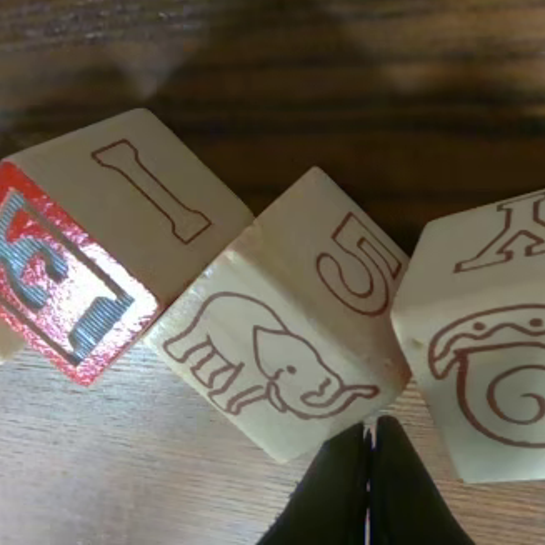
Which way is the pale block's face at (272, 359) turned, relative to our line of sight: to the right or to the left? To the left.
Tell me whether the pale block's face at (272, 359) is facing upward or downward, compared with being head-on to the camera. Downward.
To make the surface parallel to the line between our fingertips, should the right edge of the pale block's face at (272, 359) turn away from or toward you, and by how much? Turn it away from me by 12 degrees.
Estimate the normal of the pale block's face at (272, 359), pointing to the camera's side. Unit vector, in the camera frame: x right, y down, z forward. [-0.36, 0.43, -0.83]
